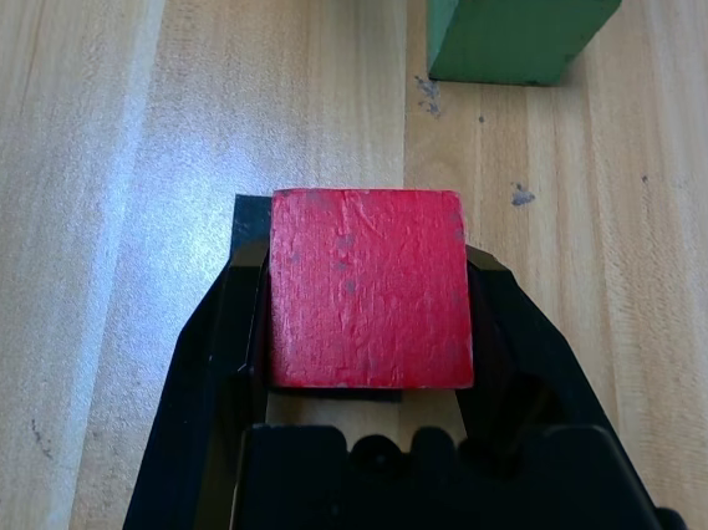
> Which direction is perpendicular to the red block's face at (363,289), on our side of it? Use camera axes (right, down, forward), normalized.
[0.06, -0.21, -0.98]
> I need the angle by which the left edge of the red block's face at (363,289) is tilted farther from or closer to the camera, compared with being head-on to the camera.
closer to the camera by 5 degrees
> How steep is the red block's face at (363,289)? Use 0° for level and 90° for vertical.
1 degree
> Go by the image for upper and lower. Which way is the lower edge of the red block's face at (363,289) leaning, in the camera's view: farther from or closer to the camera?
closer to the camera
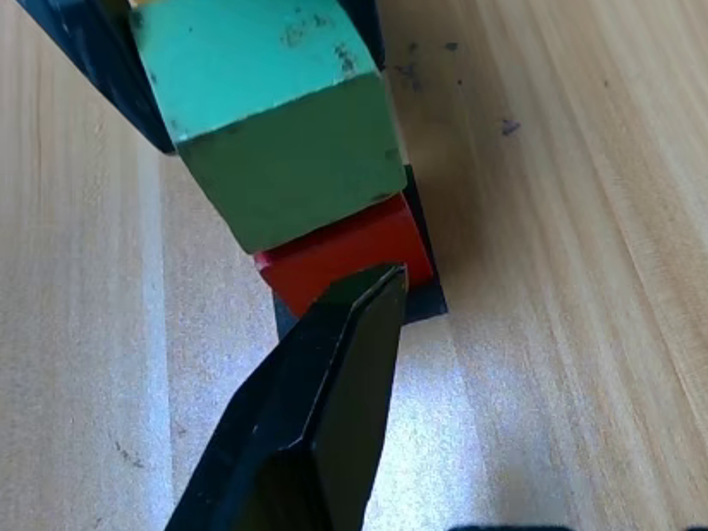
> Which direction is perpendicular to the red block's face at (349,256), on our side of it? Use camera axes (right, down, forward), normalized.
[0.34, 0.78, -0.52]
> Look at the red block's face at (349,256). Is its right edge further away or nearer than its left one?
further away
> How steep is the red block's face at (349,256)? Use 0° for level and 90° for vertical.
90 degrees
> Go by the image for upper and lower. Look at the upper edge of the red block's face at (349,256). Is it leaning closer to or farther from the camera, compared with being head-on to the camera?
closer to the camera
